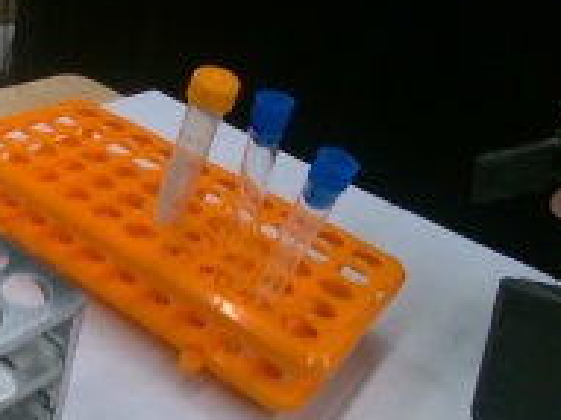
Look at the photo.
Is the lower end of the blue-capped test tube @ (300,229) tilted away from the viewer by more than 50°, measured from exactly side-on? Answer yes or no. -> no
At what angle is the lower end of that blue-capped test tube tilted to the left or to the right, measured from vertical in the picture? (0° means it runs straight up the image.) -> 28° to the left
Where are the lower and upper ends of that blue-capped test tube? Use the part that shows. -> (260,304) and (341,150)
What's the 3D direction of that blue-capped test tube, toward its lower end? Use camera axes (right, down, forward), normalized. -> x=-0.37, y=0.79, z=0.49
